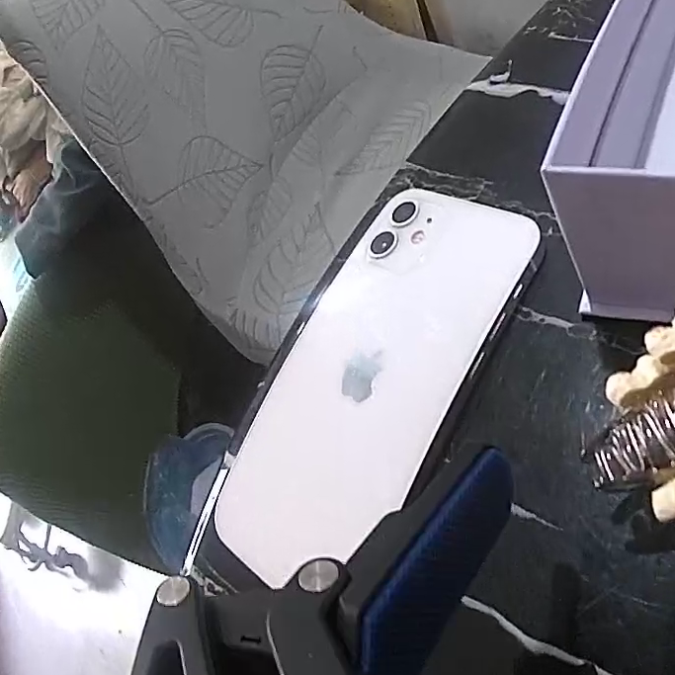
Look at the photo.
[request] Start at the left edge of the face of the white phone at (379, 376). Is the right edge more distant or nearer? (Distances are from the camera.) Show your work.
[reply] Normal (right, down, forward): [-0.54, -0.47, -0.70]
Result: nearer
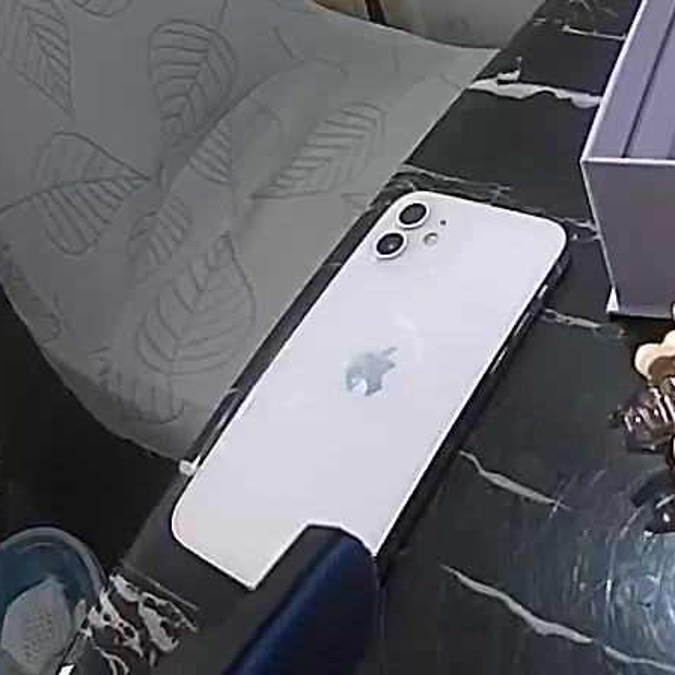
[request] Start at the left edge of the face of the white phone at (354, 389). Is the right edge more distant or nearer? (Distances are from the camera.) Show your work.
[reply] Normal (right, down, forward): [-0.39, -0.59, -0.71]
Result: nearer
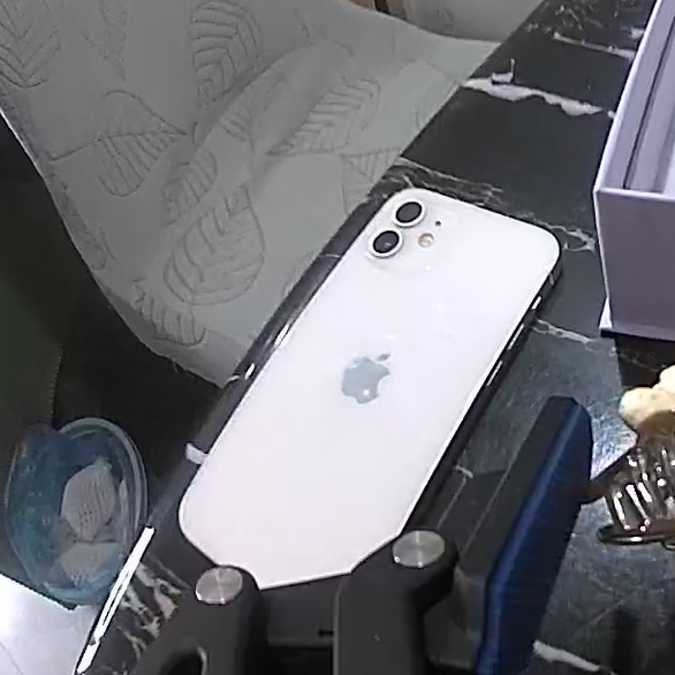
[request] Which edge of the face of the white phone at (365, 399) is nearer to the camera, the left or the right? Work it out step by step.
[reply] Normal (right, down, forward): [-0.38, -0.51, -0.77]
Result: the right edge
